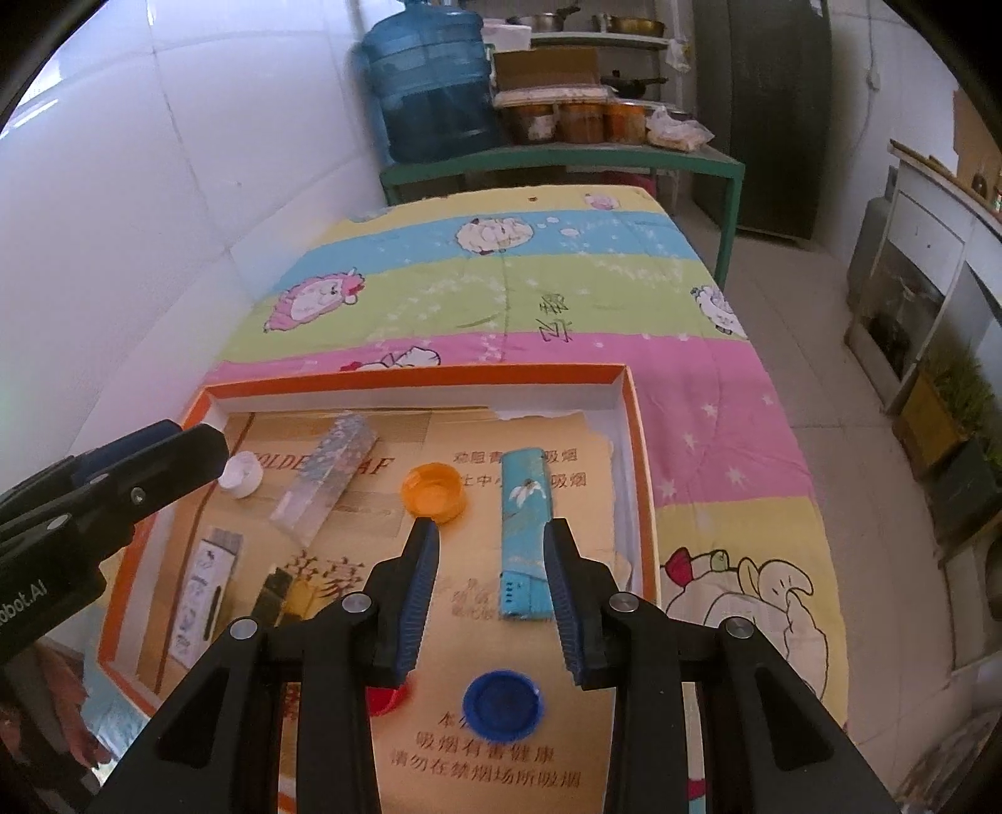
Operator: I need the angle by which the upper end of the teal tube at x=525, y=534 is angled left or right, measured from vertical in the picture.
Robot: 2 deg right
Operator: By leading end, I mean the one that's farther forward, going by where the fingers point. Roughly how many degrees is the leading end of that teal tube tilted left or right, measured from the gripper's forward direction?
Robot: 5 deg right
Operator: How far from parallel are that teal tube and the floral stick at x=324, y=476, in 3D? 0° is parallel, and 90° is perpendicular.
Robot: 17 deg
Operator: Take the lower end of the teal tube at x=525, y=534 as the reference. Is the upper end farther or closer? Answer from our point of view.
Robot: farther
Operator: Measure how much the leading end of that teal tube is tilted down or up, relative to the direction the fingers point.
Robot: 35 deg up
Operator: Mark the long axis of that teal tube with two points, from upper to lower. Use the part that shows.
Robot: x=528, y=448 and x=521, y=620
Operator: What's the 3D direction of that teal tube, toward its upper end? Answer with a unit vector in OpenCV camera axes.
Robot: (0.06, -0.73, 0.68)
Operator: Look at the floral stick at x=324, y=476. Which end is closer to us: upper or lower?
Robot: lower
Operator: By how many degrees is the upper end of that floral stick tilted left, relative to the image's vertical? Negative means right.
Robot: -32
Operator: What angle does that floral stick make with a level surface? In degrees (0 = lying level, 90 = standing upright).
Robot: 0 deg
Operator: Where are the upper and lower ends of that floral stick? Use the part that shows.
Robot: x=363, y=416 and x=287, y=537
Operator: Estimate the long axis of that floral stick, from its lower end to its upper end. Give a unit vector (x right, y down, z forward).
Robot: (0.34, -0.72, 0.60)
